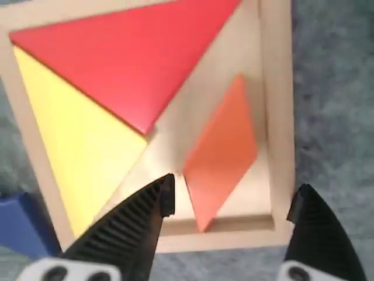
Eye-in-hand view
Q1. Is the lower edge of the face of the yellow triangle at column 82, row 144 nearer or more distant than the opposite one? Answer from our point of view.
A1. more distant

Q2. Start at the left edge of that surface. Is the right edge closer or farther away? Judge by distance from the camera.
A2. closer

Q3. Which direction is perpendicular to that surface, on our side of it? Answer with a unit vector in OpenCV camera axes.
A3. [-0.14, 0.28, -0.95]

